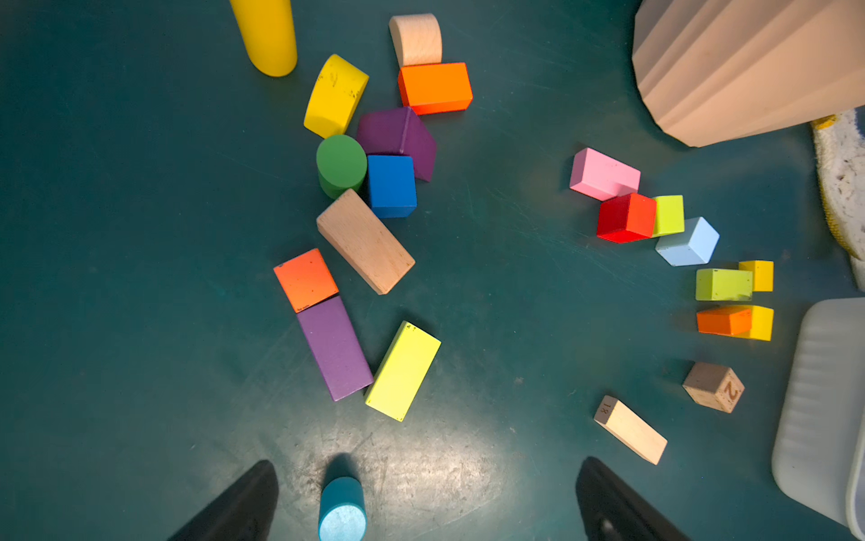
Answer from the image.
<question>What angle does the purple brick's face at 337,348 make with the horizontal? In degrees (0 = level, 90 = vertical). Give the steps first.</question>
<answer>Normal (right, down, forward): (0.28, -0.05, -0.96)
Up: (0.29, -0.05, -0.96)
Result: 1°</answer>
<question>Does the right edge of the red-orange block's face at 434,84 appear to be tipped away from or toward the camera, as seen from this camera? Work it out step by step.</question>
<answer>Normal (right, down, forward): (0.27, -0.04, -0.96)
Result: Away</answer>
